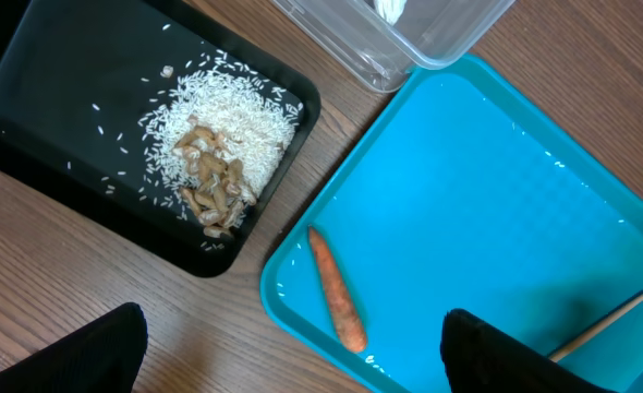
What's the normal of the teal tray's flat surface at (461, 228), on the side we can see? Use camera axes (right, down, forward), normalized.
(0.13, 0.12, -0.98)
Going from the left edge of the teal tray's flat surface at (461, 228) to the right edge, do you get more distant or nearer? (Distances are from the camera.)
more distant
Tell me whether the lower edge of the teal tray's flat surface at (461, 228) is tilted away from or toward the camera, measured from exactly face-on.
away from the camera
